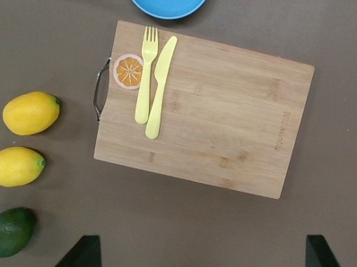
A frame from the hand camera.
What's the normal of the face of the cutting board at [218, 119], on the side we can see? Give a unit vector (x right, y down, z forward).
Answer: [-0.13, 0.21, -0.97]
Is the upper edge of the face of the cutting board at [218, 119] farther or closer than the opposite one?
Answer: Closer.
